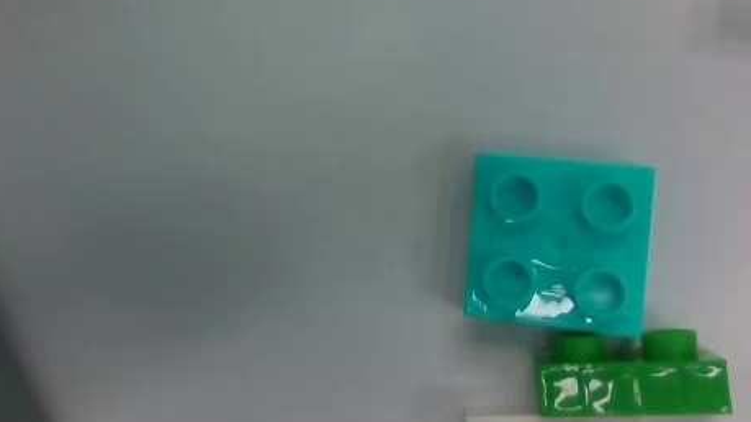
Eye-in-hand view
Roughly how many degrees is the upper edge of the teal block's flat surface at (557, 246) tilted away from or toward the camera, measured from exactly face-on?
2 deg toward
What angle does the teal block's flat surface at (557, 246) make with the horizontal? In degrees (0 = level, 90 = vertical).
1 deg
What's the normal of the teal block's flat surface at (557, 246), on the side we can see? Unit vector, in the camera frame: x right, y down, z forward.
x=-0.10, y=0.00, z=-0.99
